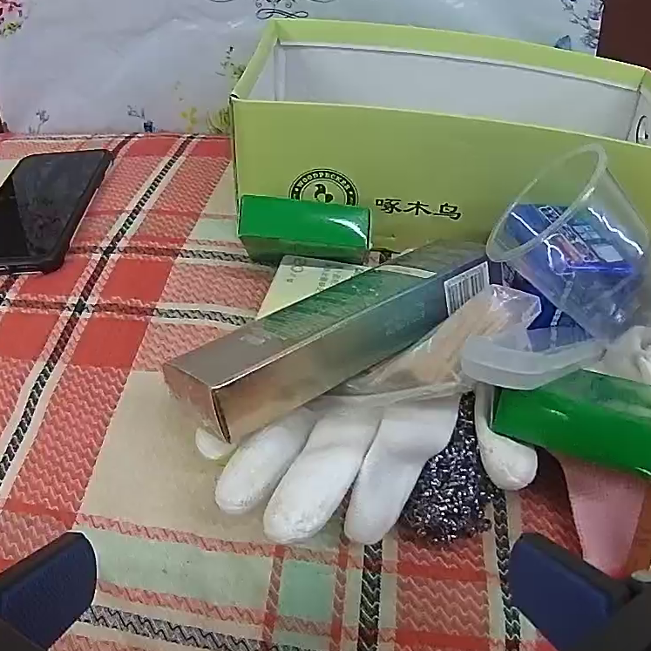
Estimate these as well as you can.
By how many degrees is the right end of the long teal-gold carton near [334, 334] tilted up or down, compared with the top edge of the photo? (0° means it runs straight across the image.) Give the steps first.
Ends: right [486, 252]; left [183, 417]
Result: Up by 29 degrees.
